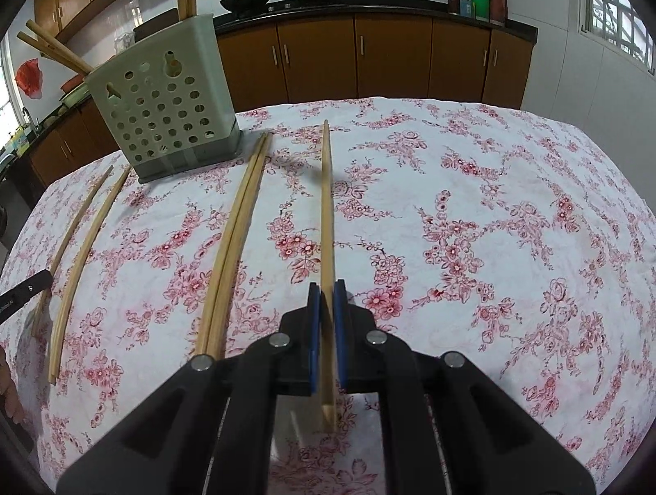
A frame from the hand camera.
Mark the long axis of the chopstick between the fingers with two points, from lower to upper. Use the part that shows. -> x=328, y=432 and x=326, y=120
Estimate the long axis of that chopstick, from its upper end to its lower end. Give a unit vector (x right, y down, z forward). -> [0.01, 0.81, -0.59]
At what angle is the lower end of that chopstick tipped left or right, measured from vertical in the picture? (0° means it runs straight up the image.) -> 0°.
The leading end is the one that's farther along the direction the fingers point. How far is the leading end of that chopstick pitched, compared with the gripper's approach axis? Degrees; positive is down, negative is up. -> -35
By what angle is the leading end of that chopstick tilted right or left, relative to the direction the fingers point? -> 0°.
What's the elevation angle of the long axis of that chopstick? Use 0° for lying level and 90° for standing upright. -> 0°.
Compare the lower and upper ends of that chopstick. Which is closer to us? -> The lower end.
